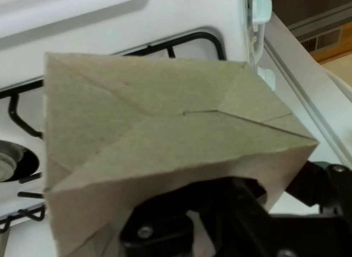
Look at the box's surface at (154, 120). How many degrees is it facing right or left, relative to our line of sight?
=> 5 degrees right.
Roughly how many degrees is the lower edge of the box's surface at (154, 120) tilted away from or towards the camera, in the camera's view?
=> 49 degrees towards.
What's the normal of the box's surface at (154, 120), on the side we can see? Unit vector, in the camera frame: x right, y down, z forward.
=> [0.10, -0.74, -0.67]
